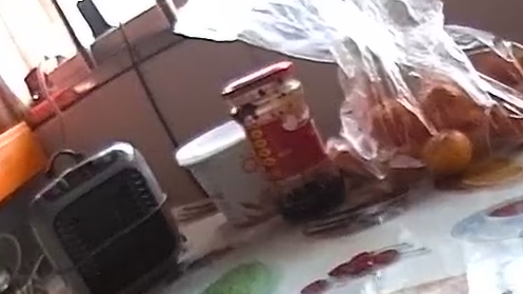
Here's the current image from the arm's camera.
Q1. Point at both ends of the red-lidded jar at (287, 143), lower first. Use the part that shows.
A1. (318, 216) and (255, 70)

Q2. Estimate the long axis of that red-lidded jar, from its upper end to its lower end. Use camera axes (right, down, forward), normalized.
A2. x=0.40, y=0.89, z=0.20

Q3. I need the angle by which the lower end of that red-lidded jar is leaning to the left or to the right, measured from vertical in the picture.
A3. 24 deg to the right.

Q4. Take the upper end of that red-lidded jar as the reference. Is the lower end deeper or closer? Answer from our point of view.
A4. Deeper.

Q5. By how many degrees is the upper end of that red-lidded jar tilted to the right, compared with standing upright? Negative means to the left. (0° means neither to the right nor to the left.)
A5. 2

